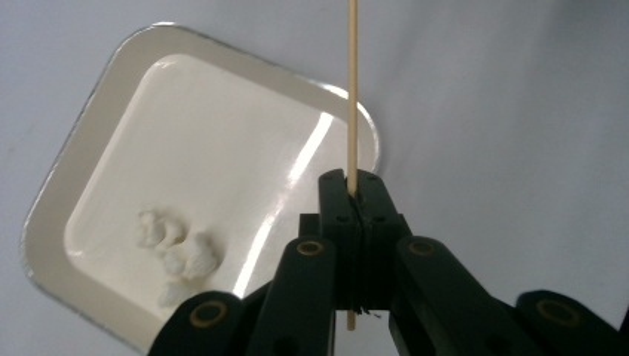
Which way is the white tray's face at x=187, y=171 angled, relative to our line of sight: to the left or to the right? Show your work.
Normal (right, down, forward): [-0.12, -0.11, -0.99]
Result: left
